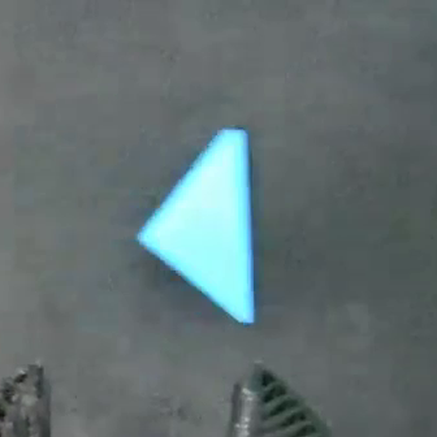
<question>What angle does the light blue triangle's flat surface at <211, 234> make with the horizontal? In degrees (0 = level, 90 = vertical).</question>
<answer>2 deg</answer>
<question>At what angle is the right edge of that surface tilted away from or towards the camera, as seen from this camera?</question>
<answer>Away by 11 deg</answer>
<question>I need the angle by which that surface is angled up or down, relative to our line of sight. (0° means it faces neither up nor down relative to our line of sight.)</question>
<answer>Down by 7 deg</answer>
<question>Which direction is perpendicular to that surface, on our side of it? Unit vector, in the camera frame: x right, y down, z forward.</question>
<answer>x=0.21, y=0.10, z=-0.97</answer>
